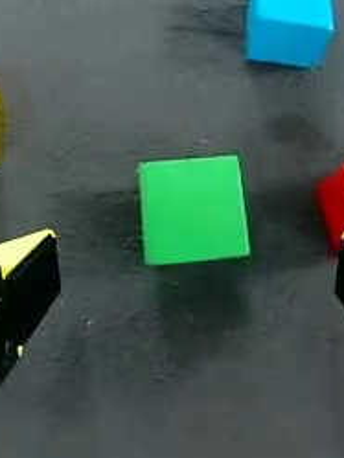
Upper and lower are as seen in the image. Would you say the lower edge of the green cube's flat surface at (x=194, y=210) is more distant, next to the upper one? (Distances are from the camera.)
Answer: no
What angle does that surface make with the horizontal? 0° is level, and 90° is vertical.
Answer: 2 degrees
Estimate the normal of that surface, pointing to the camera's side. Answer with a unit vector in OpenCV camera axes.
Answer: x=-0.04, y=-0.10, z=-0.99
